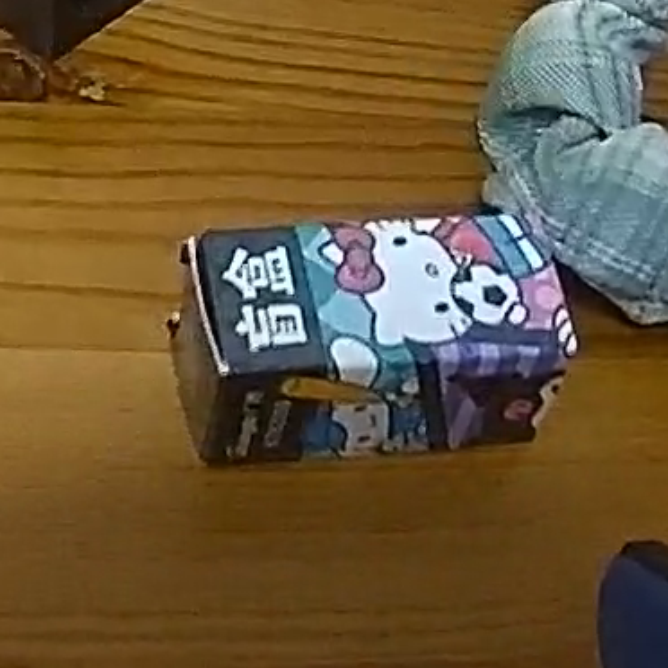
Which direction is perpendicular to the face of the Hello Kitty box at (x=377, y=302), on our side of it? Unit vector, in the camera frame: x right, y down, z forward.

x=0.19, y=-0.53, z=-0.83

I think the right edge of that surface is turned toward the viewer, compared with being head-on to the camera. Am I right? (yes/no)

No

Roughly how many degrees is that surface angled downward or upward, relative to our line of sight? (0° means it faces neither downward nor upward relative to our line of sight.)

34° upward

